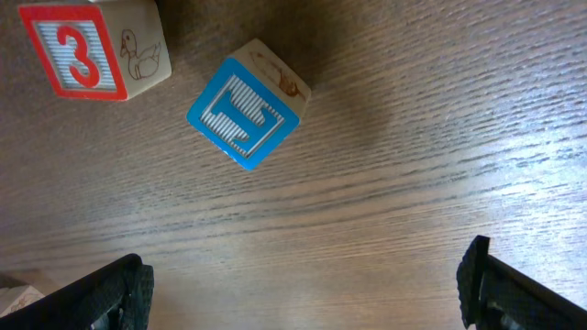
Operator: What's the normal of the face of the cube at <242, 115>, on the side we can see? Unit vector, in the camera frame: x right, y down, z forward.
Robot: [-0.18, 0.54, -0.82]
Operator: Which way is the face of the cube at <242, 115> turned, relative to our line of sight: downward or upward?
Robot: Down.
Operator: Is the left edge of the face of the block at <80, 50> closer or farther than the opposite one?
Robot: Farther.
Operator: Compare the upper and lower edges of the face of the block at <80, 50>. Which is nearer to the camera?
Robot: Upper.
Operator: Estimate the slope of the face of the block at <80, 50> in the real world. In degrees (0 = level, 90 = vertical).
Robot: 0°.
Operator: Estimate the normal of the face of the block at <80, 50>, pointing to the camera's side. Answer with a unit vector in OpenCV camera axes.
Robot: [-0.17, 0.54, -0.82]
